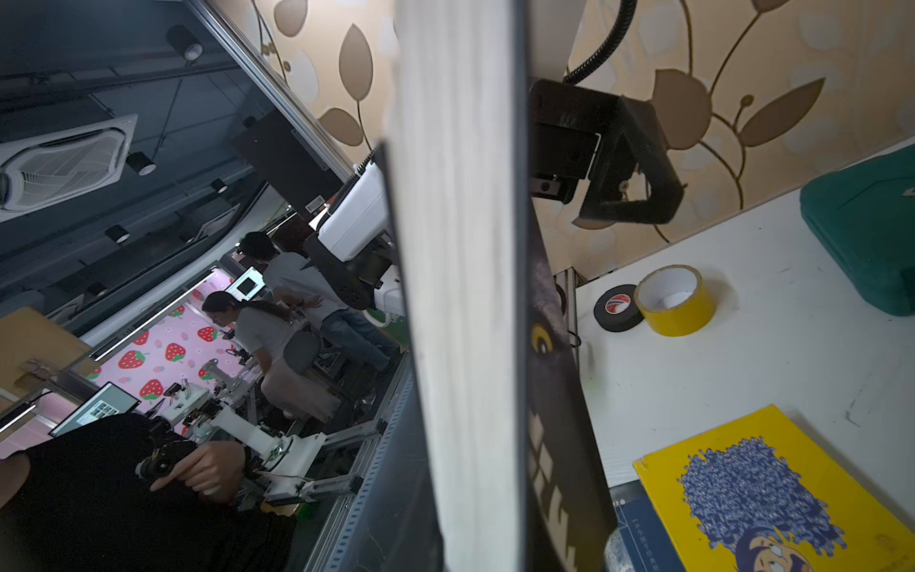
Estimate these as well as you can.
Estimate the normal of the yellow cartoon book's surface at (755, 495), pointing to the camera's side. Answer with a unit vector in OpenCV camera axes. (-0.55, -0.73, -0.41)
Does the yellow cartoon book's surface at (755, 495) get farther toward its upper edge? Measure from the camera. yes
